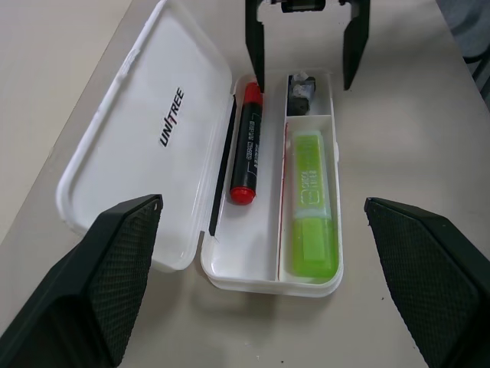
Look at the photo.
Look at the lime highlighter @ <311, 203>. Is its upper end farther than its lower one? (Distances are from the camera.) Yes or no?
Yes
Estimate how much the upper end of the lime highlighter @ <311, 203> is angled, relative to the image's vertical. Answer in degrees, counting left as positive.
3
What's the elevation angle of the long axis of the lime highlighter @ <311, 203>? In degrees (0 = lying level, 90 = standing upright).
3°
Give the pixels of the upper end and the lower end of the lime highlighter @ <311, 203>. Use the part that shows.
<307, 130> and <315, 278>
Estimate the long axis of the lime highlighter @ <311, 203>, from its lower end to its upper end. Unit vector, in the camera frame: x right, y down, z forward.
x=0.08, y=-0.82, z=0.57
